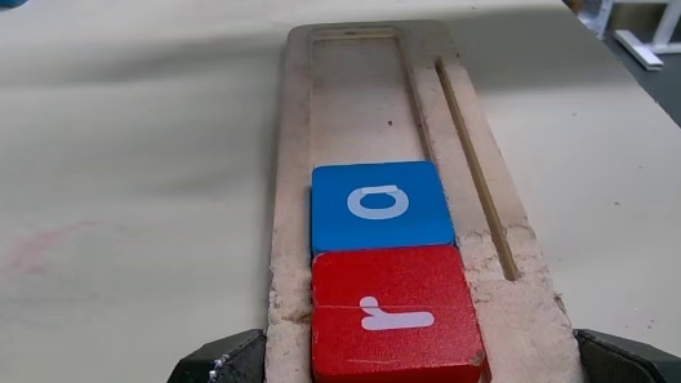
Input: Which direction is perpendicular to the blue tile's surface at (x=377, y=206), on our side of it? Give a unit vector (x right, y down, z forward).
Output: (0.00, -0.79, -0.61)
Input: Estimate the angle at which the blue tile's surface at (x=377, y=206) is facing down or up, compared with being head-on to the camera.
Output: Up by 51 degrees
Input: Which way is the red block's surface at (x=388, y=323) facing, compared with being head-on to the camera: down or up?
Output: Up
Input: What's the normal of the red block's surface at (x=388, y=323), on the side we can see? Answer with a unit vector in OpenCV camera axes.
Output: (0.00, -0.79, -0.61)
